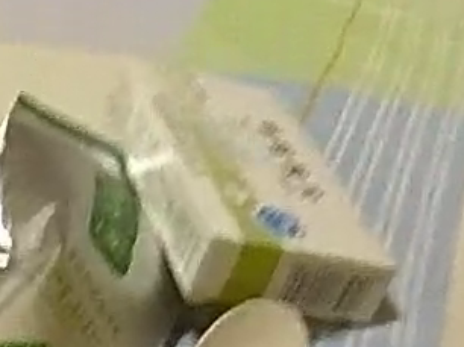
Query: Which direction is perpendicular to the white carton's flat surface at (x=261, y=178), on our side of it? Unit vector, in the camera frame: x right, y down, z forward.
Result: [0.38, -0.82, -0.43]
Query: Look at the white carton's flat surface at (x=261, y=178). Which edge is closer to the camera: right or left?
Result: The left edge.
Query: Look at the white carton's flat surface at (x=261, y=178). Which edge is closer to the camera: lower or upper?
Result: The lower edge.
